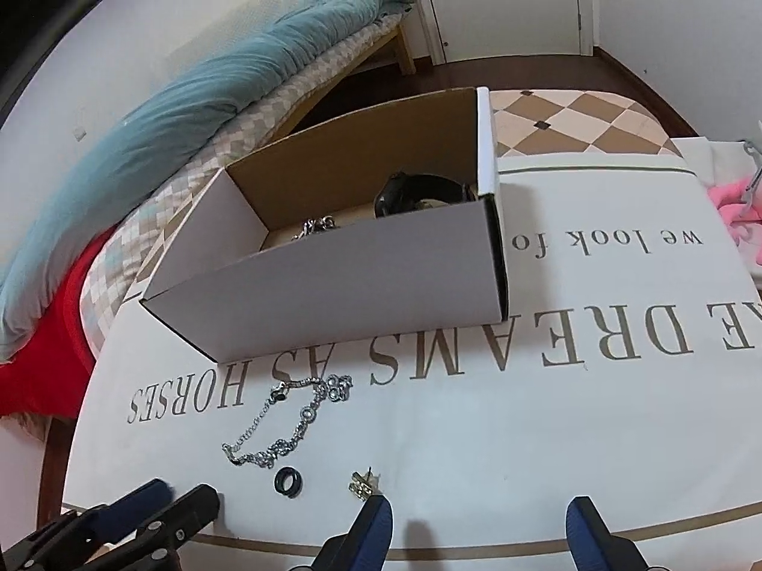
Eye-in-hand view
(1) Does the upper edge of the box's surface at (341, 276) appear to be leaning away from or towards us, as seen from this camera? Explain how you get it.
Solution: Normal (right, down, forward): (-0.11, 0.77, -0.63)
Result: Towards
